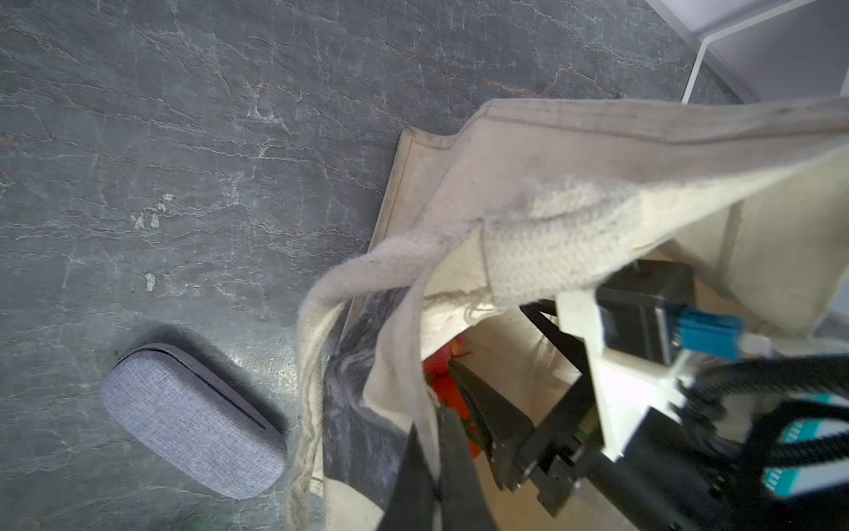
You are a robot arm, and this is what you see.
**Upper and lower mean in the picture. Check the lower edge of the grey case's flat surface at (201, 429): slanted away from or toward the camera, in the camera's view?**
away

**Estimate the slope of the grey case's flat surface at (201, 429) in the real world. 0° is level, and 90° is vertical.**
12°

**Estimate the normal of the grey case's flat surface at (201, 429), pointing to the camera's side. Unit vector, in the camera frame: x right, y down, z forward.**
(0.16, 0.28, -0.95)

